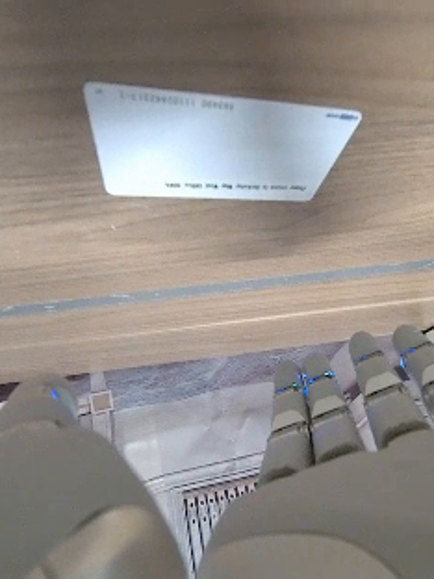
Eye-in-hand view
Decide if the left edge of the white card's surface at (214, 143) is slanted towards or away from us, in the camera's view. towards
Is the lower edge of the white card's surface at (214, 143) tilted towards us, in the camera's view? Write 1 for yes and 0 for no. 0
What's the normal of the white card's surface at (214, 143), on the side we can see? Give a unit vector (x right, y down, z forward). x=0.10, y=0.95, z=-0.29
